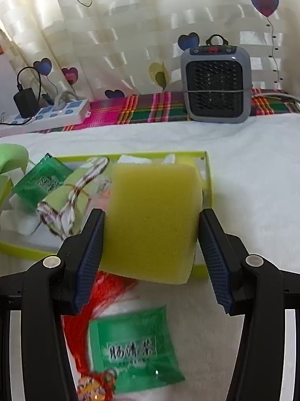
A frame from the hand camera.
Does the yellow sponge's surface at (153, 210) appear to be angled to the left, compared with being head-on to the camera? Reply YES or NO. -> YES
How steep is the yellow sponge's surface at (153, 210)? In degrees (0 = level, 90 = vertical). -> 22°
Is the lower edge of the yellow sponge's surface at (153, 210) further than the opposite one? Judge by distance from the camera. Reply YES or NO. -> NO
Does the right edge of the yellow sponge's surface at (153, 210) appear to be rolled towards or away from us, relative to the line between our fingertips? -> Towards
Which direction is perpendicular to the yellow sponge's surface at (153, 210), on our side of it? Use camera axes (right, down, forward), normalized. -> (-0.17, -0.29, -0.94)
